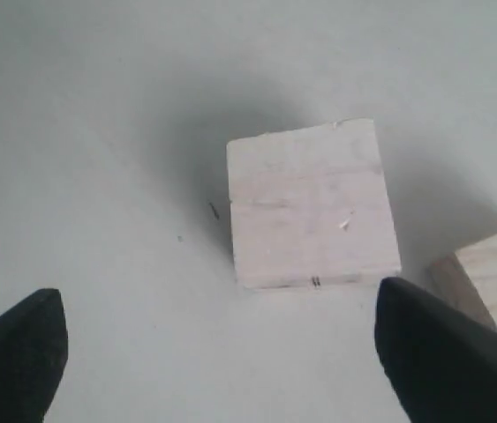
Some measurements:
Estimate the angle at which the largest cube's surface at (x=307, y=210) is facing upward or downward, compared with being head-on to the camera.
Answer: up by 17°
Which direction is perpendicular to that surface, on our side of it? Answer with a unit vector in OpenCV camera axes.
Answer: (-0.16, -0.28, -0.95)
